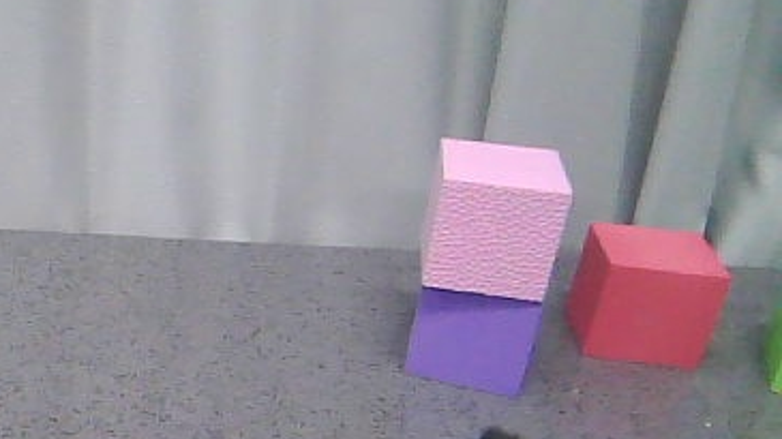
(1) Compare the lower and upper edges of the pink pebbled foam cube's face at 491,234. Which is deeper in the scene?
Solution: Lower
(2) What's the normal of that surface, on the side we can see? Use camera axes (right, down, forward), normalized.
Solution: (-0.06, 0.38, -0.92)
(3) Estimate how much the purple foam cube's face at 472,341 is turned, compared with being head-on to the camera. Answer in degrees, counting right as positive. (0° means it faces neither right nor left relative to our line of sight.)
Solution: -5
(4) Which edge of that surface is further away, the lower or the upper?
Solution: Lower
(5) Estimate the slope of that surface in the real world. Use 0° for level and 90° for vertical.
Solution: 87°
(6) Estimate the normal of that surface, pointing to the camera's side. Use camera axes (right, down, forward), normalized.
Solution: (-0.13, 0.41, -0.90)
